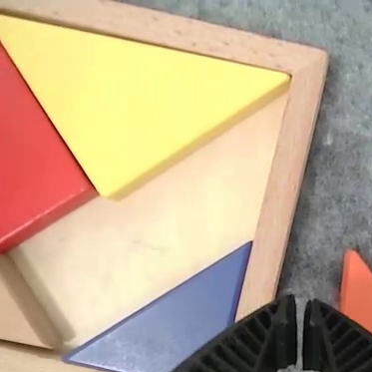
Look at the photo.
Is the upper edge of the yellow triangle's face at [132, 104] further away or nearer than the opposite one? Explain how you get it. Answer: Normal (right, down, forward): x=-0.24, y=-0.12, z=-0.96
Result: further away
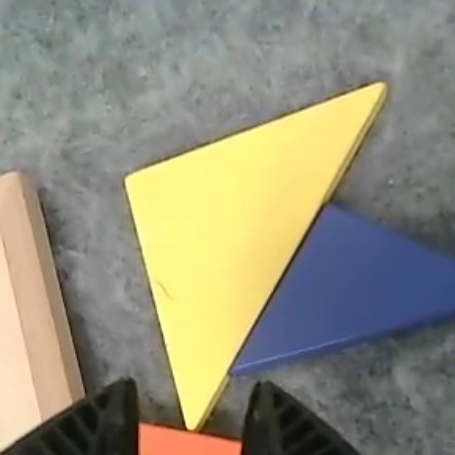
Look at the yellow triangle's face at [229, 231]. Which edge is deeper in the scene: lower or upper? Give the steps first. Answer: Normal (right, down, forward): x=-0.24, y=-0.19, z=-0.95
Result: upper
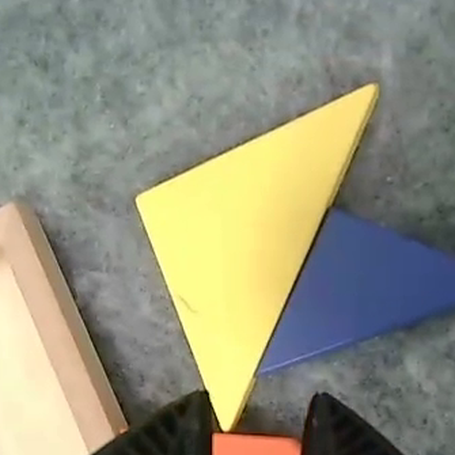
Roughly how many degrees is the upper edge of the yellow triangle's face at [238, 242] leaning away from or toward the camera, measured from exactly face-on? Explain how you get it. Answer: Normal (right, down, forward): x=-0.29, y=-0.08, z=-0.95
Result: away by 3 degrees
